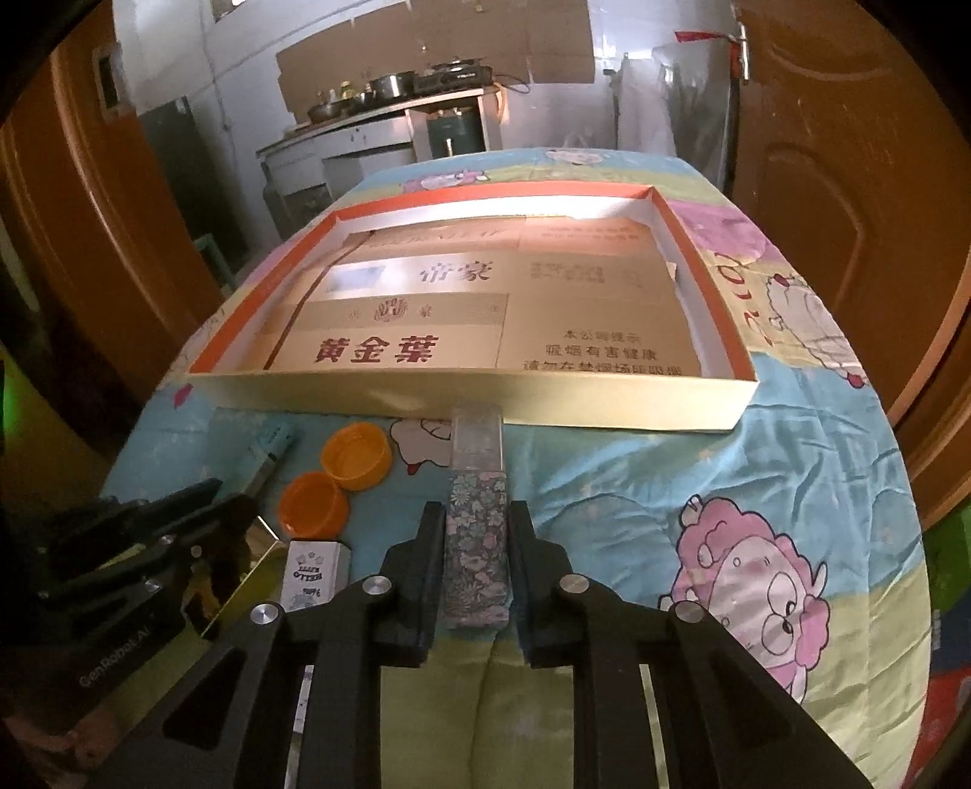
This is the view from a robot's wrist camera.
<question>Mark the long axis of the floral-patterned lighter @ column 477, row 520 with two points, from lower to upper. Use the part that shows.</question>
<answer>column 477, row 631 and column 476, row 408</answer>
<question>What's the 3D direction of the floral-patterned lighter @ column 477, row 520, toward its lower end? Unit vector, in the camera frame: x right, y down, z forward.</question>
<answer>x=0.02, y=0.72, z=-0.69</answer>
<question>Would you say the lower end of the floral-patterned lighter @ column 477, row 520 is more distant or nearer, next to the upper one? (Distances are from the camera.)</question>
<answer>nearer</answer>
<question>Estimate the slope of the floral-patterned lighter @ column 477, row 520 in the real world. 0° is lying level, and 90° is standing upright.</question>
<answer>2 degrees</answer>
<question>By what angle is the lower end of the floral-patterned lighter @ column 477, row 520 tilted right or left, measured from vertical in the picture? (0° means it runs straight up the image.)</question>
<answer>0 degrees</answer>
